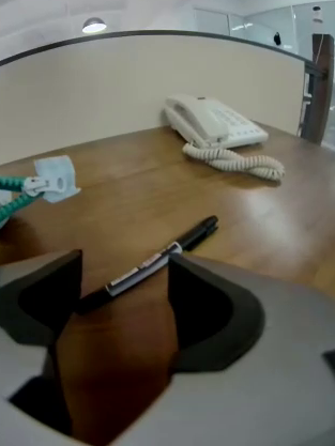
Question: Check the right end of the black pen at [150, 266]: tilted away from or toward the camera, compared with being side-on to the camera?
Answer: away

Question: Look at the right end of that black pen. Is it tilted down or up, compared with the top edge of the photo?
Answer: up

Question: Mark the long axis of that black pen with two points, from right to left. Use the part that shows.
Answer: [216, 217] and [75, 308]

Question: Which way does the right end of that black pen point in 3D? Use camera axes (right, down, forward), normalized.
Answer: (0.76, -0.49, 0.42)

